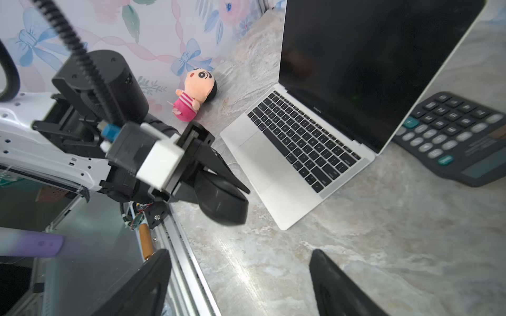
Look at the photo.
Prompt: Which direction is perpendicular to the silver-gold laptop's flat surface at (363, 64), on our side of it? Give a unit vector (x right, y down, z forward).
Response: (-0.83, 0.45, -0.33)

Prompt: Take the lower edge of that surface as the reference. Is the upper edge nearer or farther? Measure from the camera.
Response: Nearer

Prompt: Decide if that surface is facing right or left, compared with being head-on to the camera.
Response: Left

